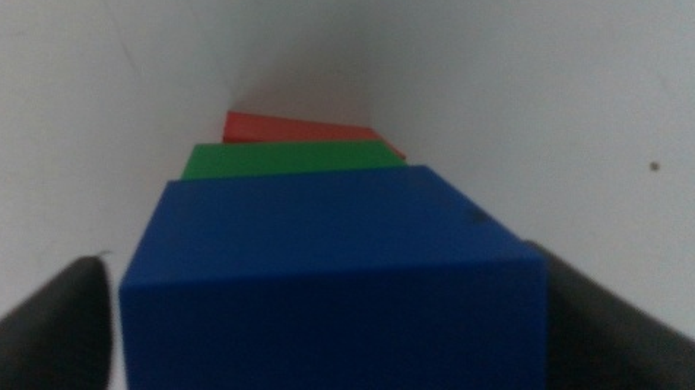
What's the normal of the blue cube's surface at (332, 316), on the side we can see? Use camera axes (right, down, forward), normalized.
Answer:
x=0.39, y=-0.05, z=-0.92
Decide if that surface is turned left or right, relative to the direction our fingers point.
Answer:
right
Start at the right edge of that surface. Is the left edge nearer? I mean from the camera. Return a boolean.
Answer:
true
